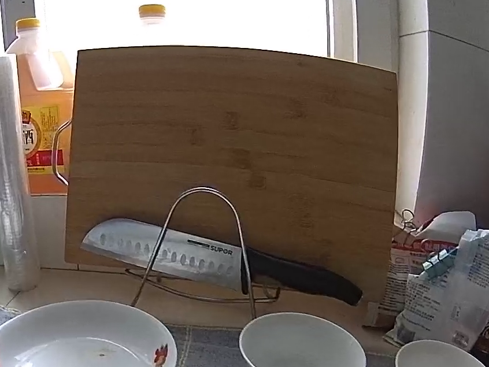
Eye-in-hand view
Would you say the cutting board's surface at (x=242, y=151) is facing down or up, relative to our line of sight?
up
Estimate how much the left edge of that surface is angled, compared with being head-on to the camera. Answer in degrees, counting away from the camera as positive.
0
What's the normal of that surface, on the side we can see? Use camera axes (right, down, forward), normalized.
x=0.00, y=-0.09, z=-1.00
